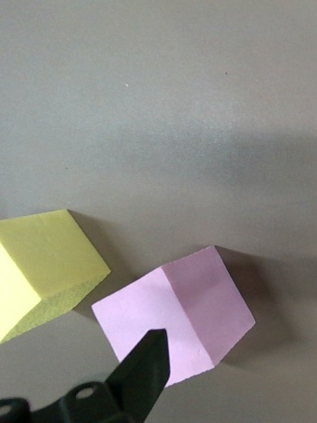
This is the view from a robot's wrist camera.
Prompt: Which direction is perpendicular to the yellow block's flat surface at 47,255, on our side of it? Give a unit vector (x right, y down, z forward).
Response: (0.60, -0.58, -0.55)

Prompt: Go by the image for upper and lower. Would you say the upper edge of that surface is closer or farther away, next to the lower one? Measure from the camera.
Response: Farther away

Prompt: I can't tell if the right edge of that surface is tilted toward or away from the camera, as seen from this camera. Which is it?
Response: Away

